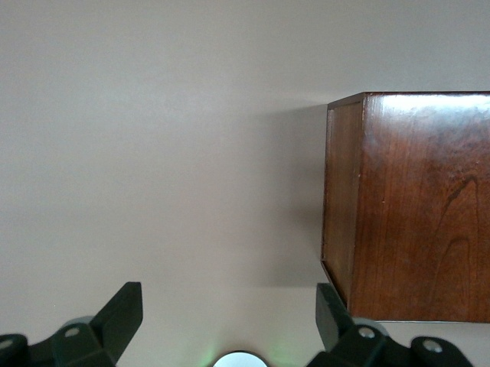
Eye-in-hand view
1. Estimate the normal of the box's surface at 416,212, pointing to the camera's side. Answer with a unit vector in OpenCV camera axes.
x=-0.04, y=0.18, z=-0.98
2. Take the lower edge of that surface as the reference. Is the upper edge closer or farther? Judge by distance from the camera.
closer
